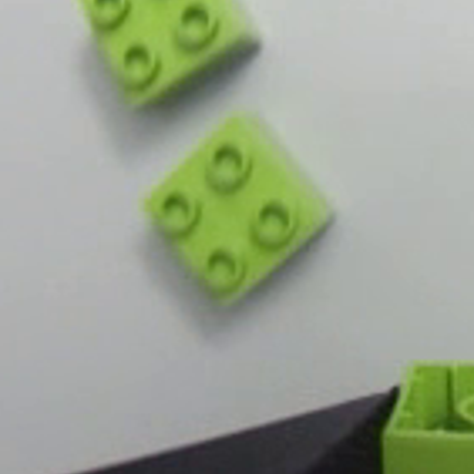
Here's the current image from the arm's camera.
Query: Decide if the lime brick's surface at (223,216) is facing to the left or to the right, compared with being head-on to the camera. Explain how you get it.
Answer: Normal (right, down, forward): x=-0.23, y=0.11, z=-0.97
Result: To the left.
